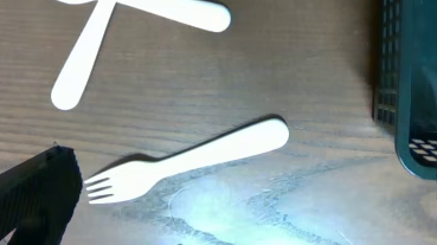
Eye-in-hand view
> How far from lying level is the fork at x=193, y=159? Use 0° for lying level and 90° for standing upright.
0 degrees.
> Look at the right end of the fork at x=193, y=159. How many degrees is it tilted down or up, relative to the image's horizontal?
Up by 18 degrees.
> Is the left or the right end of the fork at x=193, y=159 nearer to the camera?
Right.
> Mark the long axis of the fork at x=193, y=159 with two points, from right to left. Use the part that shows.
x=287, y=127 and x=87, y=194
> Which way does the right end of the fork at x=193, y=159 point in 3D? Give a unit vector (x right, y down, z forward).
[0.95, -0.30, -0.09]
